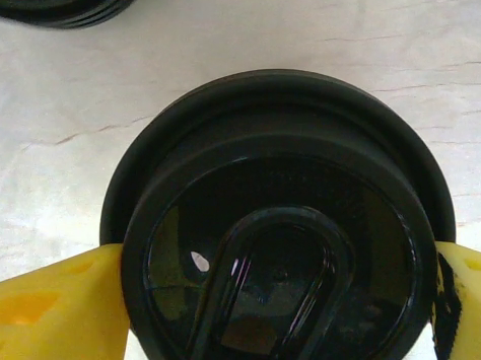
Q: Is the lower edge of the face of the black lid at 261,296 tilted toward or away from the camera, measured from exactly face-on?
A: away
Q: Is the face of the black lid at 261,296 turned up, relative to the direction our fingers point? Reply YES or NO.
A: YES
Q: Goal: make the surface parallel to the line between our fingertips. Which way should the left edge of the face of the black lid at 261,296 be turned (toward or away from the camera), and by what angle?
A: turn it 3 deg away from the camera
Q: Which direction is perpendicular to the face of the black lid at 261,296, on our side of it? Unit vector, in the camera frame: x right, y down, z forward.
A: [-0.02, 0.36, -0.93]
